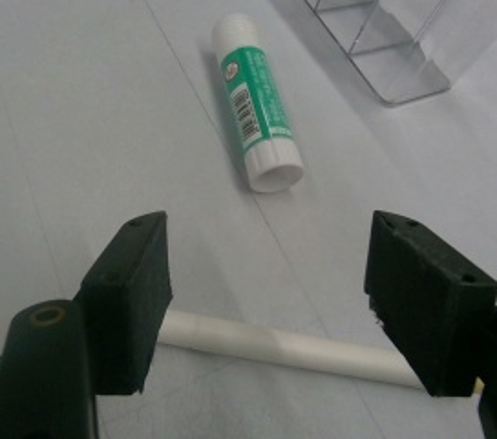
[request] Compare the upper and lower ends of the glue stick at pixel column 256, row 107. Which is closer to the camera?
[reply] The lower end.
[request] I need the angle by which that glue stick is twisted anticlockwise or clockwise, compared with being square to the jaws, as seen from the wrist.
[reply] 17° anticlockwise.
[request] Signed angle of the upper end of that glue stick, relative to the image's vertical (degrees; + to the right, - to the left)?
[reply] -17
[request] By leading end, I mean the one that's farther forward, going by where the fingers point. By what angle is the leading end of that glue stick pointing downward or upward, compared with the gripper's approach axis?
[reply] 49° upward.
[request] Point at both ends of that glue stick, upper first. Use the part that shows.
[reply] column 228, row 16 and column 281, row 190
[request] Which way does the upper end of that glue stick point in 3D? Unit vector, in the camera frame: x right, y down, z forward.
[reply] (-0.23, -0.90, 0.38)
